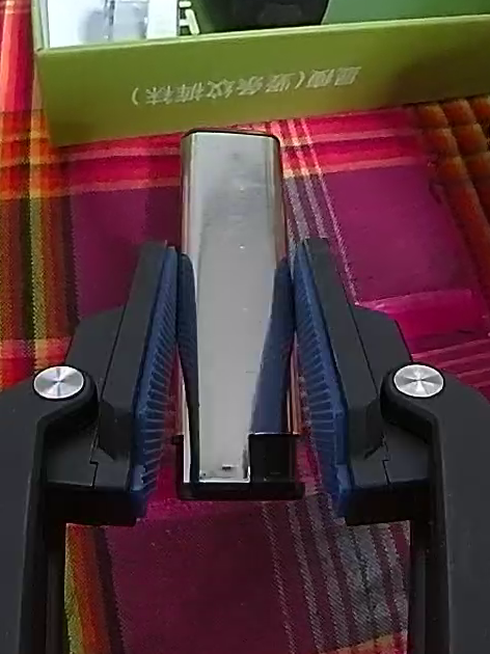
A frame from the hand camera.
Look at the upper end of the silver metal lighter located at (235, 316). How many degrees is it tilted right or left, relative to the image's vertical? Left by 2 deg.
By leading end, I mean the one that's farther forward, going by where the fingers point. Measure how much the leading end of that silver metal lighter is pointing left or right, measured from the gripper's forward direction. Left by 2 deg.
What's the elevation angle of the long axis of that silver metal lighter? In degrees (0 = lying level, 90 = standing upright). 0 deg.
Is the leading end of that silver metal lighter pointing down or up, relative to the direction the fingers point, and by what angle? Up by 35 deg.
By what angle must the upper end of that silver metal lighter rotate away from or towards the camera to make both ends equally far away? Turn it towards the camera by 22 deg.
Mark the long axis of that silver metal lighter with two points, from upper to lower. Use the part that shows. (228, 130) and (241, 502)
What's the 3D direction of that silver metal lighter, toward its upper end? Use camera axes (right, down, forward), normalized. [-0.04, -0.94, 0.33]
